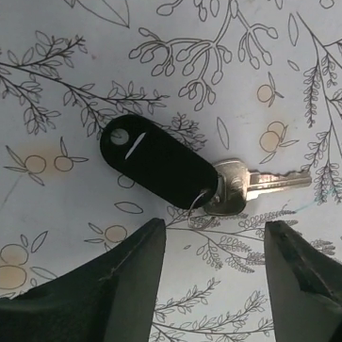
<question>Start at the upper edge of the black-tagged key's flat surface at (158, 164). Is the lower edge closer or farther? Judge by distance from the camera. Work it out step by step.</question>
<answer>Normal (right, down, forward): [0.13, 0.29, -0.95]
Result: farther</answer>
